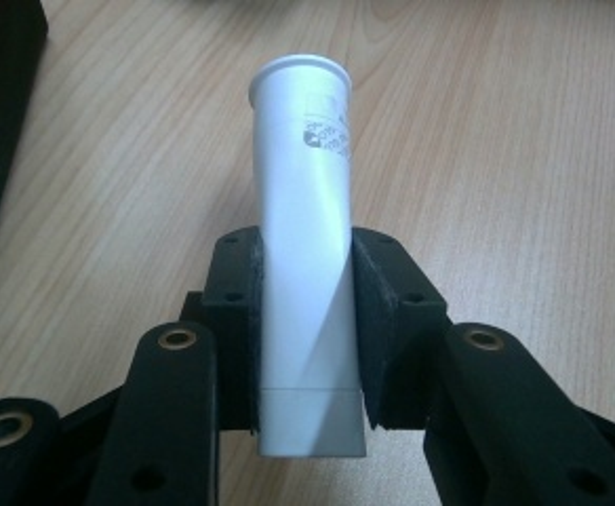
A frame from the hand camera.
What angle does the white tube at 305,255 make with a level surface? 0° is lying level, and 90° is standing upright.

7 deg

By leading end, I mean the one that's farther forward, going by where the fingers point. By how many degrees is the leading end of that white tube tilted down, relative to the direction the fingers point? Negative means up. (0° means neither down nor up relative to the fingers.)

-53

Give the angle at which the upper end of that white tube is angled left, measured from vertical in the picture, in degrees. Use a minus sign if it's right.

3

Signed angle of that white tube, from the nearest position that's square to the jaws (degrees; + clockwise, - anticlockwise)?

-1

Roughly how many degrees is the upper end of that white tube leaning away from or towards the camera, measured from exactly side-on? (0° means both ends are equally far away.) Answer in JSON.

{"direction": "away", "degrees": 22}

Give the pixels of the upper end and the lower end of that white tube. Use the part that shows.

296,55 and 314,457

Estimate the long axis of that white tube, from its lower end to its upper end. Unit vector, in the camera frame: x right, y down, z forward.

[-0.04, -0.95, 0.31]

